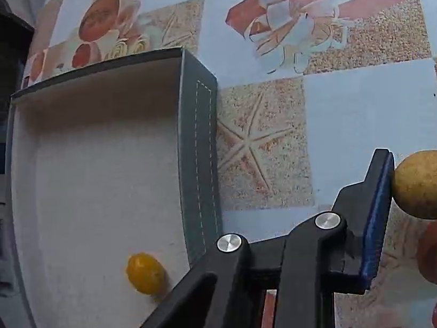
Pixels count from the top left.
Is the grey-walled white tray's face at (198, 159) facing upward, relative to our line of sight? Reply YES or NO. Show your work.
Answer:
Normal (right, down, forward): (0.89, -0.09, -0.45)
Result: YES
